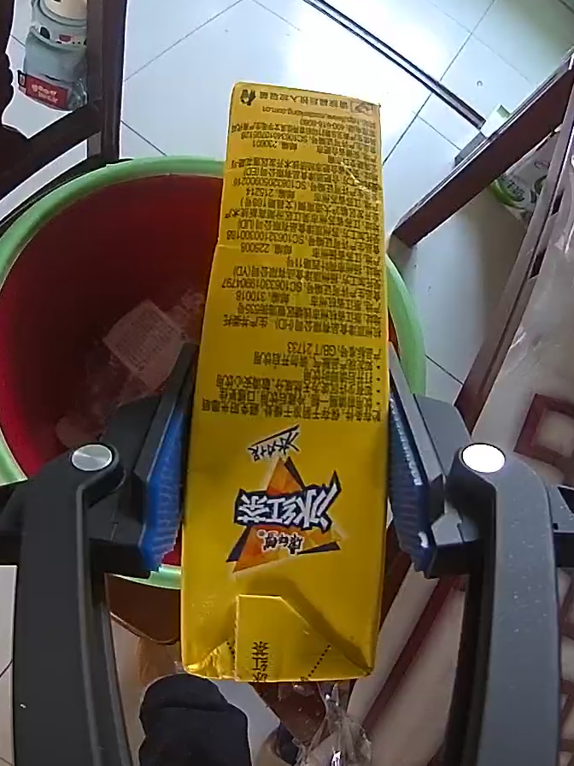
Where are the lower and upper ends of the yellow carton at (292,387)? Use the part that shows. (276,682) and (304,85)
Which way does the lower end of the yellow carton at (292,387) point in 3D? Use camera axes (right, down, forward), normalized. [-0.05, 0.99, -0.14]
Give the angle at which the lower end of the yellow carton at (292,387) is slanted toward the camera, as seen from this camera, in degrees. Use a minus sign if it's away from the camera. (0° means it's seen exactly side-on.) 11
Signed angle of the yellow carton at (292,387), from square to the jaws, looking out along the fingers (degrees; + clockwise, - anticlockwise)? 4
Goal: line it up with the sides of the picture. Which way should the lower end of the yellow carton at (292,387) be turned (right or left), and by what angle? Turn it right by 3°.
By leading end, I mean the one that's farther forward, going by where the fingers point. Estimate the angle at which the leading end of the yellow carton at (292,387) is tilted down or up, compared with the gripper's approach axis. Up by 50°.
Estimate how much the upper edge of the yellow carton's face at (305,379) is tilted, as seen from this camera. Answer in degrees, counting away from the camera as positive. 9
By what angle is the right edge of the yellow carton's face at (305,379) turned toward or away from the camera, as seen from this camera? Away from the camera by 8°.
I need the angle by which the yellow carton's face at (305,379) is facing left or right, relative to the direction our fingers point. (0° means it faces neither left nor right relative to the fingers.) Right by 7°.
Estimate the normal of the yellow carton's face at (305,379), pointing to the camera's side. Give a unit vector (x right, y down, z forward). [0.10, -0.14, -0.98]
